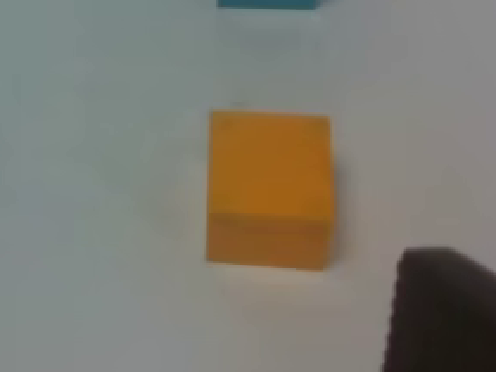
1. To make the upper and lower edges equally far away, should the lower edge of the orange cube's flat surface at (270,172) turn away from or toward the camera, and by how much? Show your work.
Normal (right, down, forward): [0.07, -0.47, -0.88]
Result: Turn it 29 degrees away from the camera.
